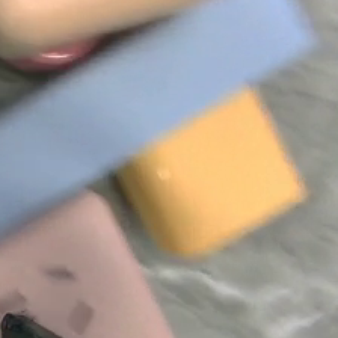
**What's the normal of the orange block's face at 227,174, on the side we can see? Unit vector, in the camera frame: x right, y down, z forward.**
x=0.44, y=0.03, z=-0.90

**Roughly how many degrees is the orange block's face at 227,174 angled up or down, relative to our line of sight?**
down by 3 degrees

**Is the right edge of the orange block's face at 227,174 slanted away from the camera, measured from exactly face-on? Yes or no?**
yes

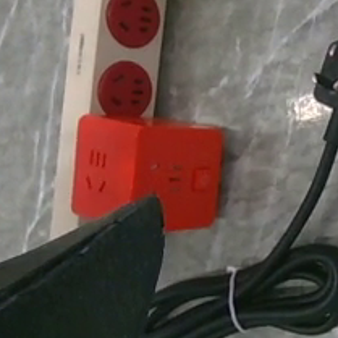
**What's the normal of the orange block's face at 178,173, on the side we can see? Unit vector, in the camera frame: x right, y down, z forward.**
x=0.57, y=0.17, z=-0.80

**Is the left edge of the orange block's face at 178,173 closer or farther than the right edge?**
closer

